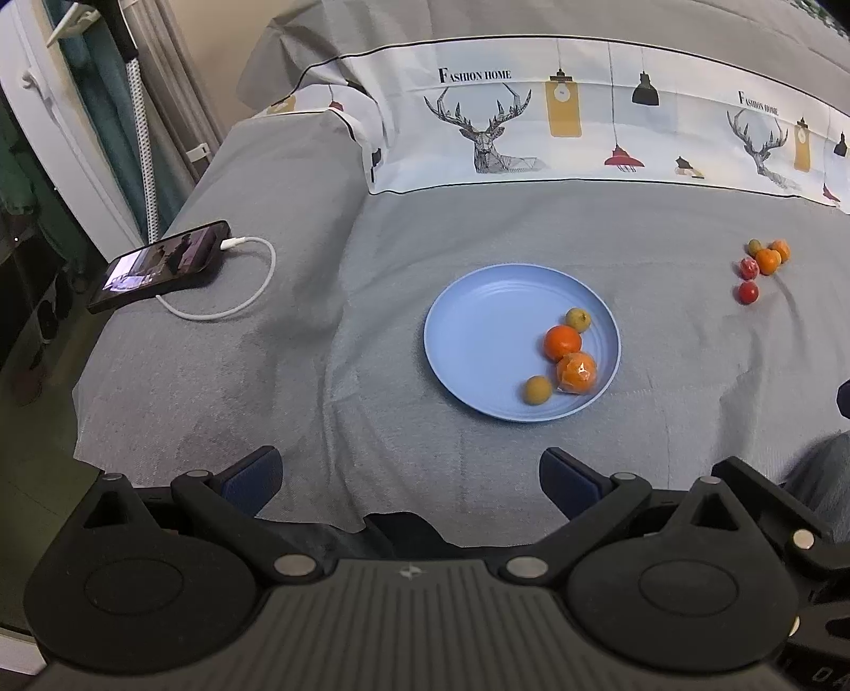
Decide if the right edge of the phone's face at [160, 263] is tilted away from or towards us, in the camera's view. Towards us.
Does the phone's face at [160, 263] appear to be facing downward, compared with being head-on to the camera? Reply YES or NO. NO
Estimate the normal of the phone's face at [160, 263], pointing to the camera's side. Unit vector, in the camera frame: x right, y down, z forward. (-0.08, -0.60, -0.79)
